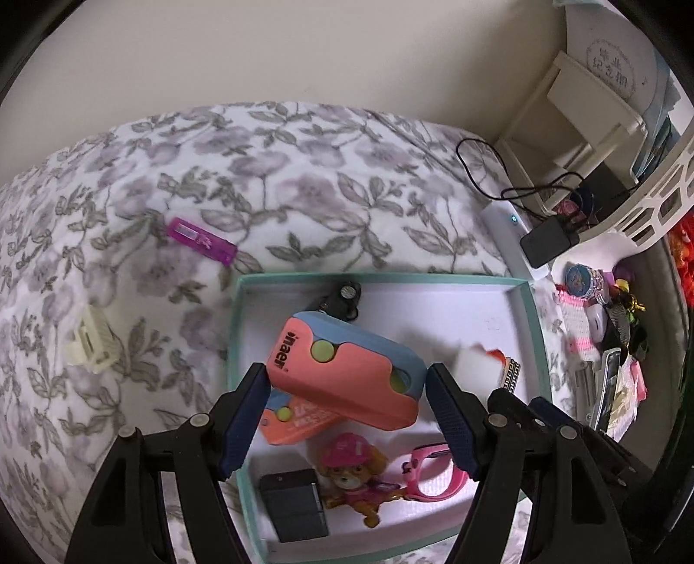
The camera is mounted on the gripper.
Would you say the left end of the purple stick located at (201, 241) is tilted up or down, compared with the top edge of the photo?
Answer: up
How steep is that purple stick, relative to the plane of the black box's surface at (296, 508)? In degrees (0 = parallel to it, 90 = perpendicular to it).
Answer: 2 degrees
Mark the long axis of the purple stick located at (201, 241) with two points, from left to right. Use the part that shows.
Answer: (168, 223) and (235, 259)
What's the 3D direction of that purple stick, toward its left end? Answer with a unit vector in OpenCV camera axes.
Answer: x=-0.89, y=-0.46, z=-0.01
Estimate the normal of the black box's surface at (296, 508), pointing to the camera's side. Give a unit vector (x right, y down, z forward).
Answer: x=0.20, y=-0.32, z=-0.93
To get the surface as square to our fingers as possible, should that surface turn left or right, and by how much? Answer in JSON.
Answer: {"turn": "left", "degrees": 12}
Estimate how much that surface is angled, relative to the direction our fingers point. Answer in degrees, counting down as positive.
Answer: -31
